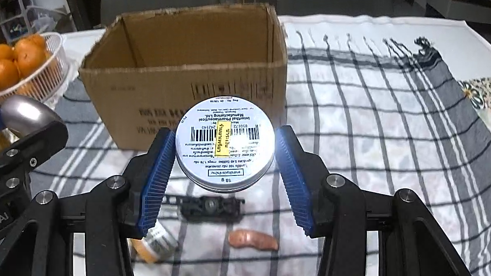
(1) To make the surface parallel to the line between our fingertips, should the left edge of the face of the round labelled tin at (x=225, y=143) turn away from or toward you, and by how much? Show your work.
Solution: Normal (right, down, forward): x=0.04, y=-0.31, z=-0.95
Line between the fingertips: x=1.00, y=-0.01, z=0.09
Result: Turn it 2 degrees toward me.
